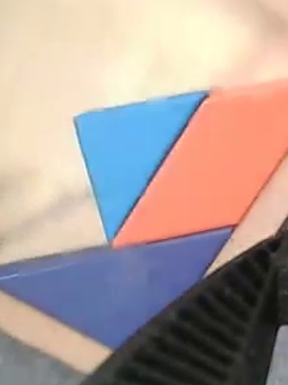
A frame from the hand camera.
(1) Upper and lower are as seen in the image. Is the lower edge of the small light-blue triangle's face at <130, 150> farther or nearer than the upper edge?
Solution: farther
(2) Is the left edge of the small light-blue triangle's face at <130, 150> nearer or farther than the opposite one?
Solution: farther
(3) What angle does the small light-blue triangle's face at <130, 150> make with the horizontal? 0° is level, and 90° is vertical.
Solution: 4 deg
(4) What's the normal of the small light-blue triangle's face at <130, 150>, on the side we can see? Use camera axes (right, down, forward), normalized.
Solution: (-0.26, 0.21, -0.94)
